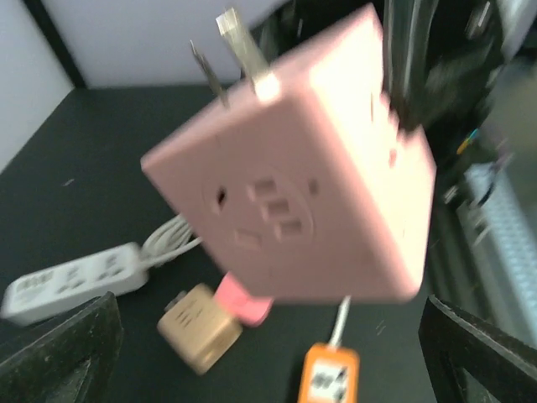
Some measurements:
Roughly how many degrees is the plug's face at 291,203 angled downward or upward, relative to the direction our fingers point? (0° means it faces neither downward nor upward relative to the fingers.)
down by 15°
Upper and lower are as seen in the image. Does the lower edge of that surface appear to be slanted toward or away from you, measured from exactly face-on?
away
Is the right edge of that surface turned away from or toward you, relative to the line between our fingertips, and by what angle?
toward by 23°
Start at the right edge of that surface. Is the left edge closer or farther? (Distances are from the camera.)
farther
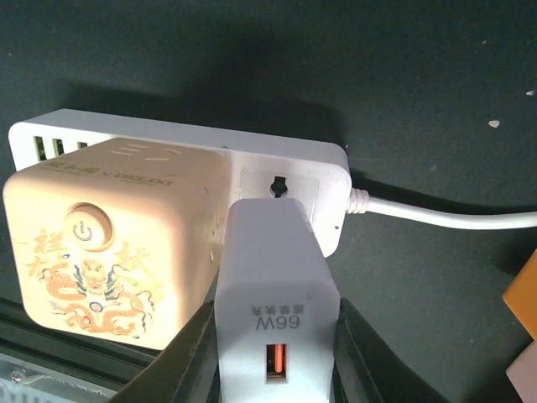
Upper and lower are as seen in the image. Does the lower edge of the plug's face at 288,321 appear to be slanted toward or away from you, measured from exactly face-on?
away
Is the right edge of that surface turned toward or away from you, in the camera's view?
away
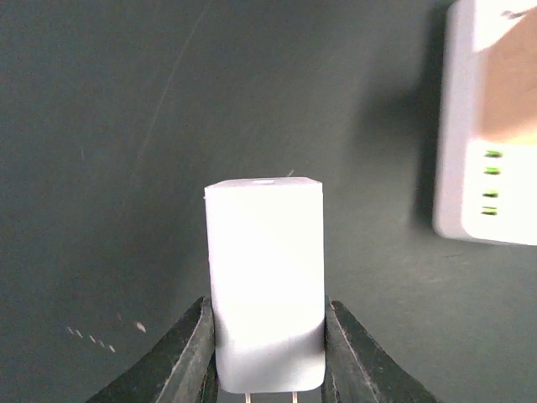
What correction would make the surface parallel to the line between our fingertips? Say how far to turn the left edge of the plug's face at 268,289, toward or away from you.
turn it toward me by 1°
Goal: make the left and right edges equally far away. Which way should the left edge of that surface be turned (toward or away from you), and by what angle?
turn it toward me by 2°
